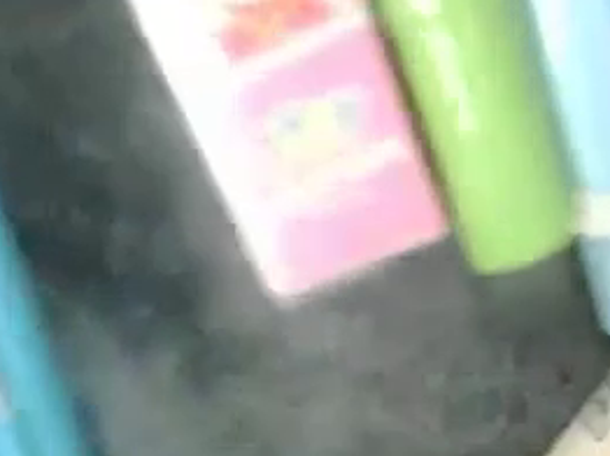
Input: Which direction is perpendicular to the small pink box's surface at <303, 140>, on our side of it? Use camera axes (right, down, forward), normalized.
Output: [-0.12, 0.30, -0.95]
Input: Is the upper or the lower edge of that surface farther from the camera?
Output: lower
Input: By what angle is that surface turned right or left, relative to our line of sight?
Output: left by 7 deg
